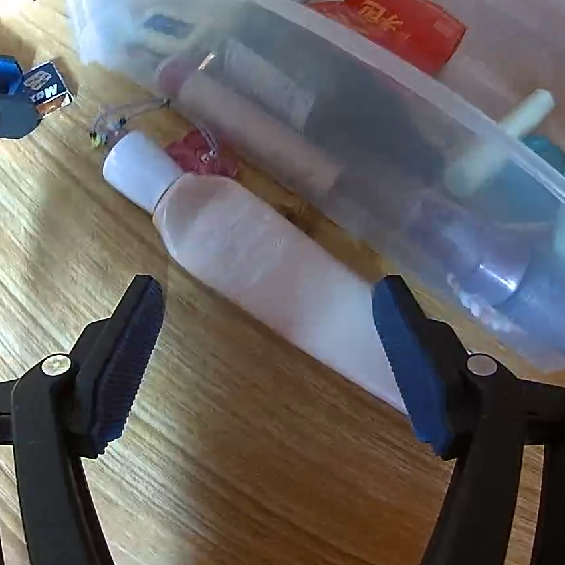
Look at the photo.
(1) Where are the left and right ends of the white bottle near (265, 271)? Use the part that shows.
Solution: (115, 144) and (420, 389)
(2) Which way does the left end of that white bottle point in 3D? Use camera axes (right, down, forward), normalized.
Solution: x=-0.78, y=-0.63, z=-0.02
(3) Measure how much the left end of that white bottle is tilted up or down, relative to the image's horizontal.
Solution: 39 degrees up
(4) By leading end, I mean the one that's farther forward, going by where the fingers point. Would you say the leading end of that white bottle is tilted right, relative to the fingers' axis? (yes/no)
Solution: No
